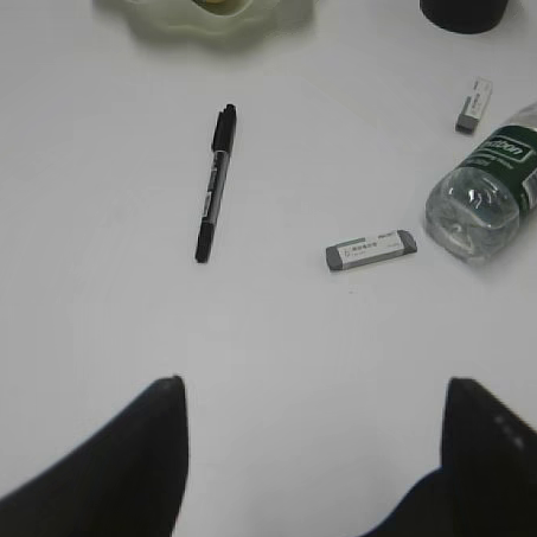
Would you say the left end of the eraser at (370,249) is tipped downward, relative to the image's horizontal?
yes
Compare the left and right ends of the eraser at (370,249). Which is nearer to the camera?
left
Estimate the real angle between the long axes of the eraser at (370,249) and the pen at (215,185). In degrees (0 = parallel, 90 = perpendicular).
69°
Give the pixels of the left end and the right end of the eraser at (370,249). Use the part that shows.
(327,260) and (414,238)
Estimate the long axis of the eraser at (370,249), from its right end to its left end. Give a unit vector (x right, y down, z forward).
x=-0.97, y=0.24, z=-0.11
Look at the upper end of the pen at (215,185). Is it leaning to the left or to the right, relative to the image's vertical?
right
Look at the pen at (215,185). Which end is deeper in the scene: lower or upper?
upper
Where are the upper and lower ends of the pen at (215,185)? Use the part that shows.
(230,104) and (200,263)
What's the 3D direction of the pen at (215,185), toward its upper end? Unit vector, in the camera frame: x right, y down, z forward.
x=0.11, y=-0.86, z=0.50
